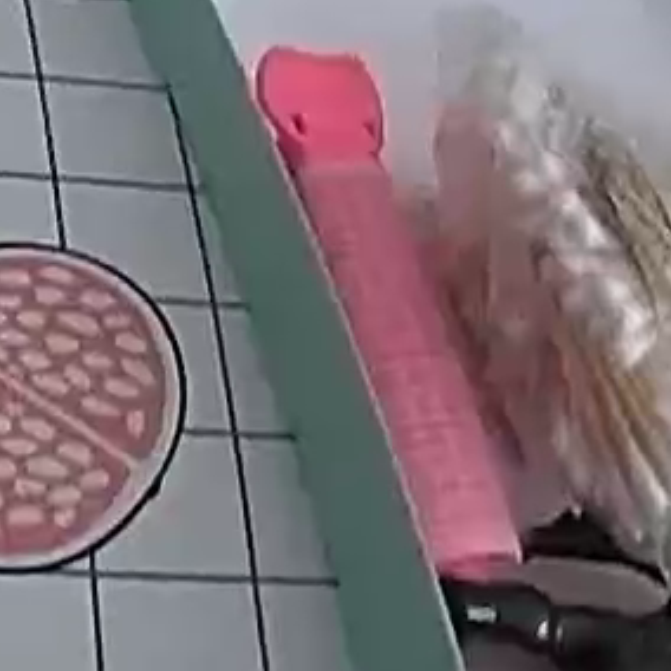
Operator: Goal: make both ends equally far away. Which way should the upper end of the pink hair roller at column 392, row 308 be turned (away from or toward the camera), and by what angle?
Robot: Turn it 32° toward the camera.
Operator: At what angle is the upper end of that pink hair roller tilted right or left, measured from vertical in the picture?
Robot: 19° left.
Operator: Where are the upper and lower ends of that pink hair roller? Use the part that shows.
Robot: column 288, row 40 and column 477, row 582
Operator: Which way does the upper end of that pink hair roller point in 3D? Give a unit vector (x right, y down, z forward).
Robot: [-0.27, -0.82, 0.51]
